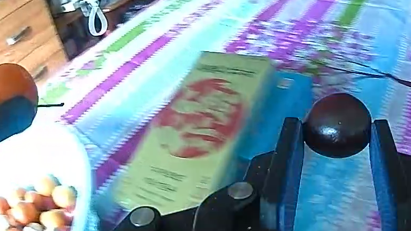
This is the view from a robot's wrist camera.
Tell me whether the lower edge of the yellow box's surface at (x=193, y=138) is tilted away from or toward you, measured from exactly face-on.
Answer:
toward
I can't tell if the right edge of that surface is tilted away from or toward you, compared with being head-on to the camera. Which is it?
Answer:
toward
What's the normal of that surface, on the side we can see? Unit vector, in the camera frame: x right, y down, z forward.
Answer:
(-0.38, -0.60, -0.70)
